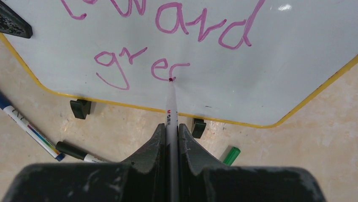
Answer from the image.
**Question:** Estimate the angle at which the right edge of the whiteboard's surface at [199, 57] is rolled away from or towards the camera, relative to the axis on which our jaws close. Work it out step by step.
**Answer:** Normal (right, down, forward): (-0.12, 0.81, -0.58)
Line between the fingertips: (1.00, 0.01, 0.01)
Result: Towards by 7 degrees

